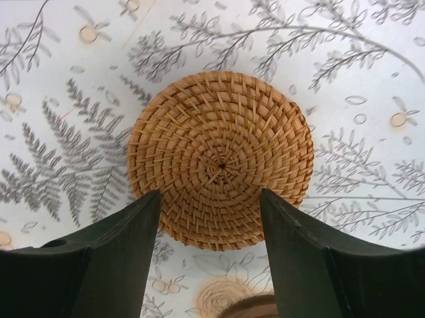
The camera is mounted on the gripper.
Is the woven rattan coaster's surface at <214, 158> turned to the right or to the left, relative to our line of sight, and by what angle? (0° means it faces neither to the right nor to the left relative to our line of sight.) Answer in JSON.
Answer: {"direction": "none", "degrees": 0}
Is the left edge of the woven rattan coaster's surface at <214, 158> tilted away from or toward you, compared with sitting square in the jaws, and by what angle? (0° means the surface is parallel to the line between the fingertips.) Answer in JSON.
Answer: {"direction": "none", "degrees": 0}
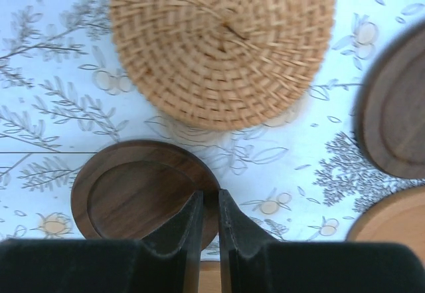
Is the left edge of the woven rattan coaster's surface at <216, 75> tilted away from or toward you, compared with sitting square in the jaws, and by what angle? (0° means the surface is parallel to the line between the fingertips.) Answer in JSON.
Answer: {"direction": "toward", "degrees": 2}
